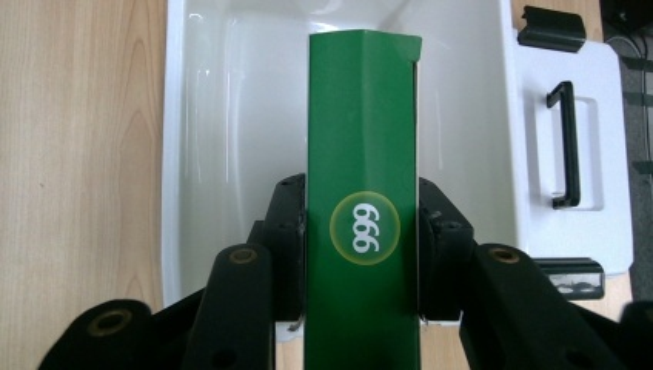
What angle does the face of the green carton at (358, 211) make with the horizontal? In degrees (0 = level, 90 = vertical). 10 degrees.
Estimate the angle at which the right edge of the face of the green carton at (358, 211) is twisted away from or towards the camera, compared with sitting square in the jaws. 2 degrees towards.
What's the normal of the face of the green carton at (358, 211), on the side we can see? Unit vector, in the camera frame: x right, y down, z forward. x=-0.03, y=-0.07, z=-1.00
